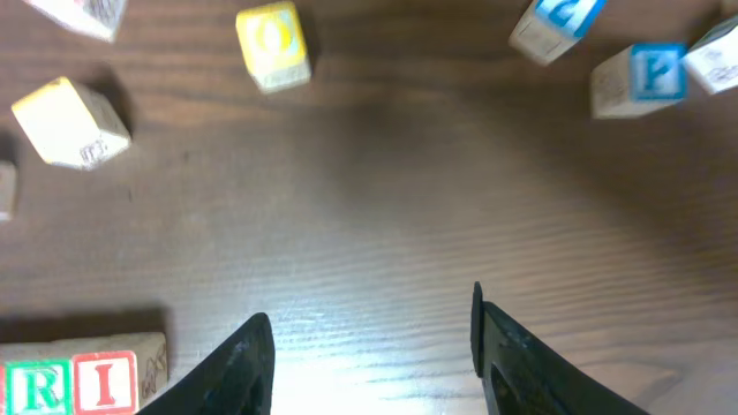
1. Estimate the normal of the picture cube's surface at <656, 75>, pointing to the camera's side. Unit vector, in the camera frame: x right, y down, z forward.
(0.03, -0.02, -1.00)
